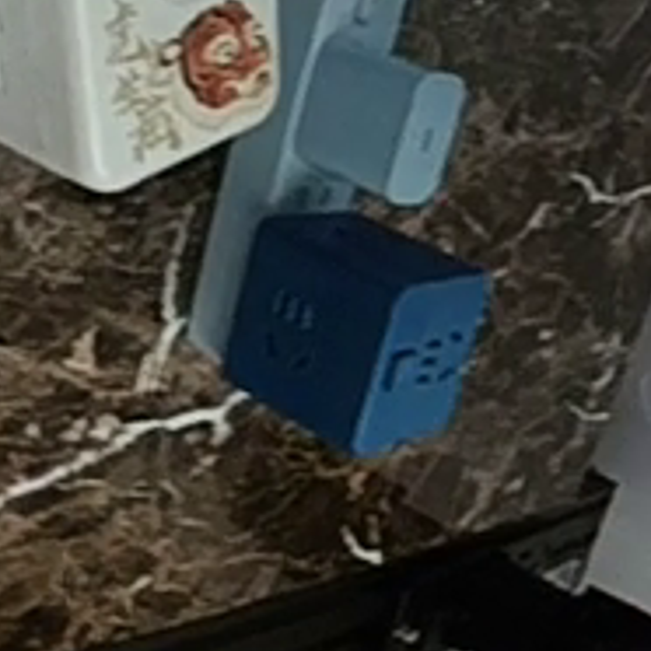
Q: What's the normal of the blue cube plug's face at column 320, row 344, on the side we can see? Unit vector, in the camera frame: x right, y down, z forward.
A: [-0.64, 0.07, -0.76]
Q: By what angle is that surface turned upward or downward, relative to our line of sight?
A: Down by 6 degrees
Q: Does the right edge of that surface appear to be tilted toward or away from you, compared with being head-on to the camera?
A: Toward
